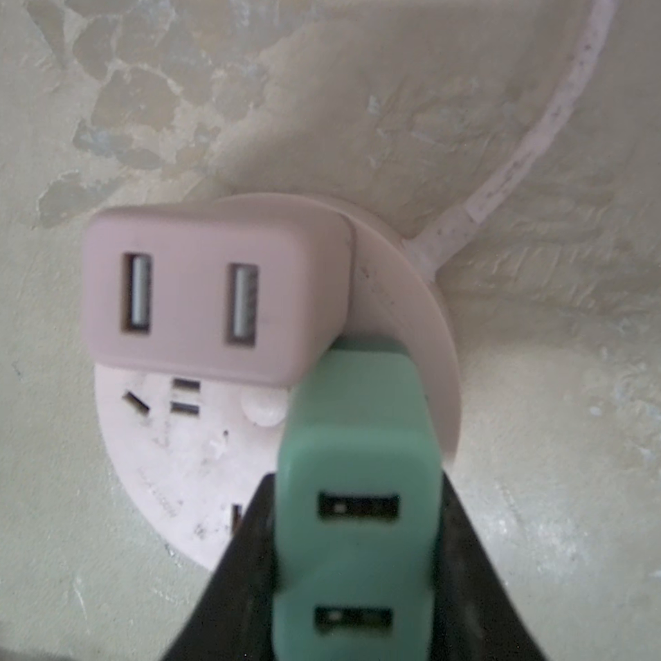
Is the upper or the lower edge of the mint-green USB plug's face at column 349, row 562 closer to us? upper
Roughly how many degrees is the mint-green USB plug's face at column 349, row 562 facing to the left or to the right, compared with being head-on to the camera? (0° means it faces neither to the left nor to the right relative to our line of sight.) 0°
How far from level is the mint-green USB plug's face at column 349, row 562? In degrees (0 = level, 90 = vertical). 9°
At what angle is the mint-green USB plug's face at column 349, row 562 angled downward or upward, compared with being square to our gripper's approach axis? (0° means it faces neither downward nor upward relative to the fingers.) up by 20°
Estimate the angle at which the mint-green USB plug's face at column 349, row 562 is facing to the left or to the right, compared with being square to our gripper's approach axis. left by 1°
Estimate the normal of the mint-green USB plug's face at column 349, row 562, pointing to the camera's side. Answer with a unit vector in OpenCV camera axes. x=-0.04, y=0.30, z=-0.95
